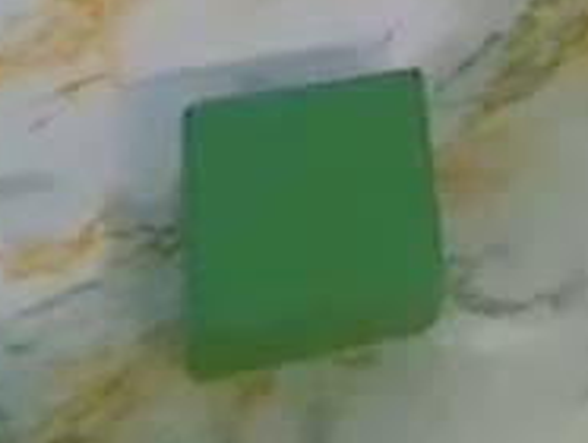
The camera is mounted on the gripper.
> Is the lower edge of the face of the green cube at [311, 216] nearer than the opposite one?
Yes.
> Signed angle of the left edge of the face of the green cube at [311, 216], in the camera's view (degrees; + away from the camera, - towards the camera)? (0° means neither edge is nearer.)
-3
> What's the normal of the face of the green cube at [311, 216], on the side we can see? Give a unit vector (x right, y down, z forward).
x=0.04, y=-0.34, z=-0.94
